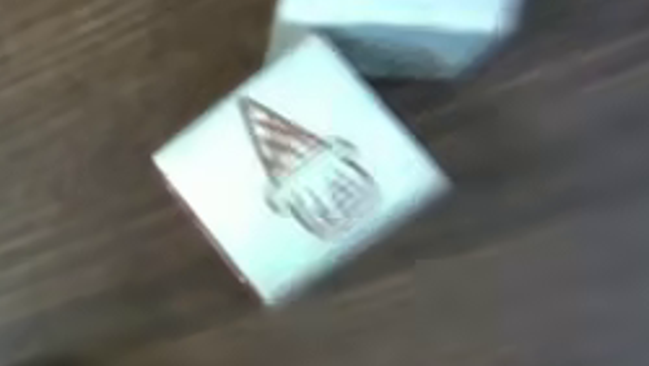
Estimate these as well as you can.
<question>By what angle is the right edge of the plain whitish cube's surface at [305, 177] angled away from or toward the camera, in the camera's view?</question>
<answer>Away by 6°</answer>
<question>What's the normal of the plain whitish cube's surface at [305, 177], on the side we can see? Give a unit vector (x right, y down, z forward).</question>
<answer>(0.13, -0.09, -0.99)</answer>
